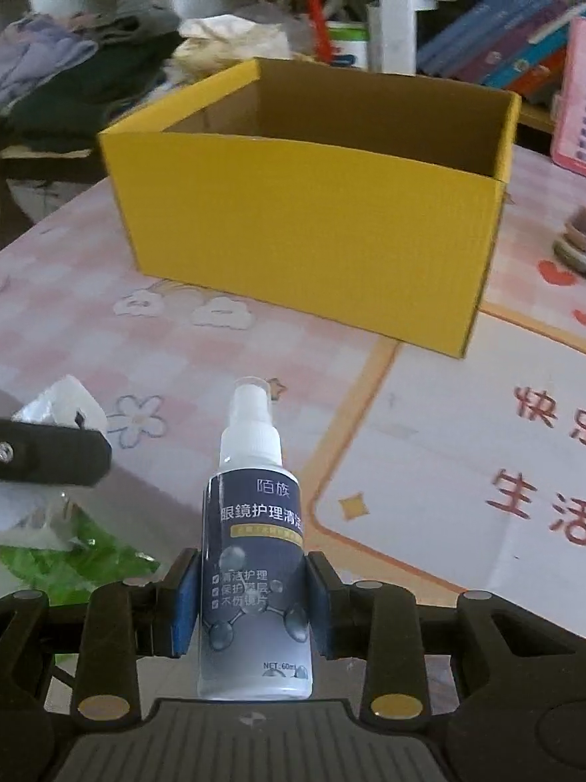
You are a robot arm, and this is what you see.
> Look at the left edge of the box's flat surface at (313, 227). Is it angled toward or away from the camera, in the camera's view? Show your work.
Normal (right, down, forward): [-0.41, 0.71, -0.57]
Result: Away
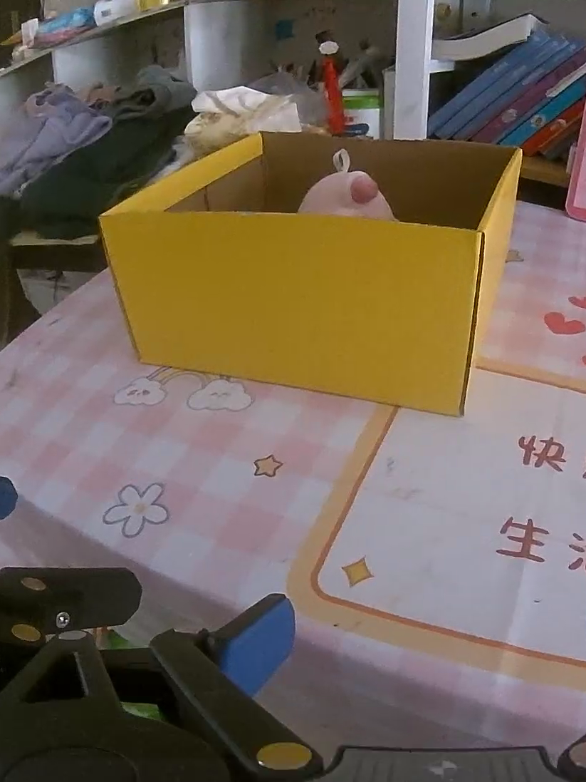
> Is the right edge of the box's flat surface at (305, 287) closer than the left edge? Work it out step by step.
Normal (right, down, forward): [-0.39, 0.62, -0.68]
Result: Yes
